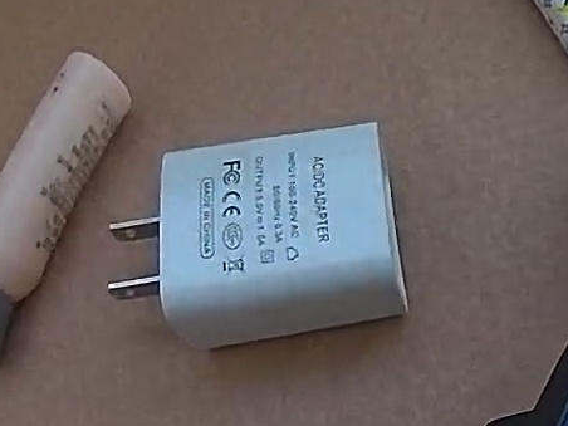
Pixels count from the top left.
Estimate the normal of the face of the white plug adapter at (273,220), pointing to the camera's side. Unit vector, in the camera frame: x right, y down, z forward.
[-0.22, -0.43, -0.88]
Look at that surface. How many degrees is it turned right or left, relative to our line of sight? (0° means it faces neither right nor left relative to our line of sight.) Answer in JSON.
{"direction": "left", "degrees": 15}
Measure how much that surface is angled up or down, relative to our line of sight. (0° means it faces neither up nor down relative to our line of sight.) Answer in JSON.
{"direction": "up", "degrees": 26}
